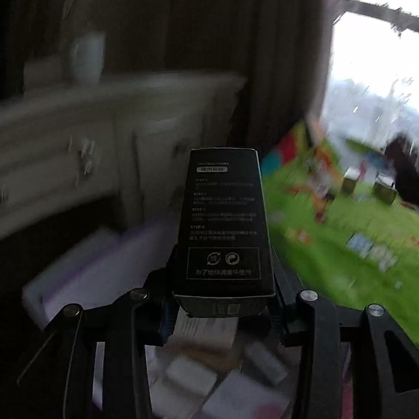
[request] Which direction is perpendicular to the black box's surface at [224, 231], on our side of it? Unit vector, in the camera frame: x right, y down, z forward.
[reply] x=-0.05, y=-0.58, z=-0.81
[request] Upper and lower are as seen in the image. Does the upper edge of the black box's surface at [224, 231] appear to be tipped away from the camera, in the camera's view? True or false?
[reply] true
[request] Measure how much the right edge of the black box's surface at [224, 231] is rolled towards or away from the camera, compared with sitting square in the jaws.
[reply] towards by 1°
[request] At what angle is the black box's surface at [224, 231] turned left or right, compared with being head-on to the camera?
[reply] 0°
